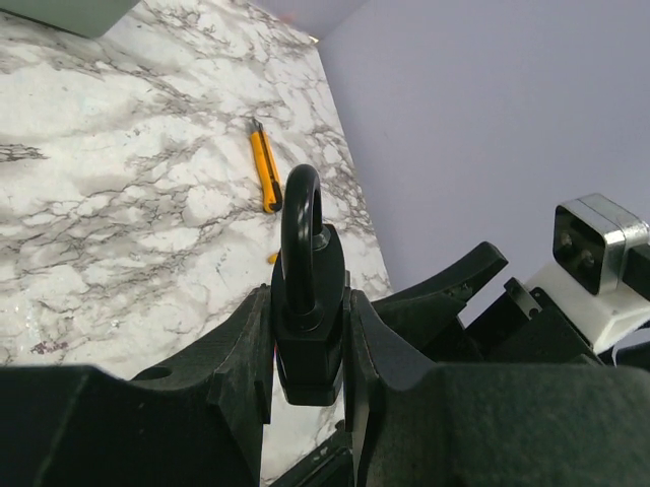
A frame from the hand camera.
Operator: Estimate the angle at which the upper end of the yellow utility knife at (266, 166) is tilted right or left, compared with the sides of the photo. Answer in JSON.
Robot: {"direction": "left", "degrees": 14}
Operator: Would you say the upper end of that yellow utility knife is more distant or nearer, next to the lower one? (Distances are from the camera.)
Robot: More distant
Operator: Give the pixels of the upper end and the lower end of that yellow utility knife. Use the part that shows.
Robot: (254, 118) and (277, 211)
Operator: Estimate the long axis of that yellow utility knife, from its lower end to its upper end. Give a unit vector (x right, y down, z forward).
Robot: x=-0.25, y=-0.95, z=0.20
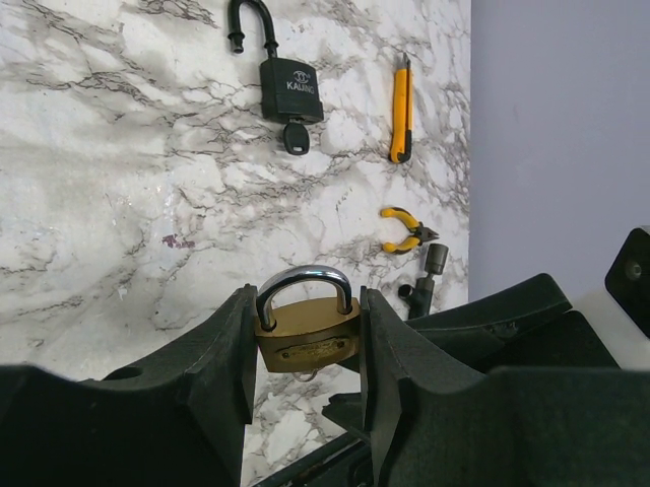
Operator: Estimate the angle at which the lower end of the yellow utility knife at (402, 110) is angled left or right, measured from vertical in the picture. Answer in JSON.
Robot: {"direction": "left", "degrees": 1}
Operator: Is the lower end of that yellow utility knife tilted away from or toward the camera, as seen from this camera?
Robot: Toward
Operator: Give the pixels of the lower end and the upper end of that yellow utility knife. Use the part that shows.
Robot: (401, 162) and (403, 54)
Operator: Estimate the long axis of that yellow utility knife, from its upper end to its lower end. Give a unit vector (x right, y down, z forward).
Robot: x=-0.05, y=0.99, z=-0.11
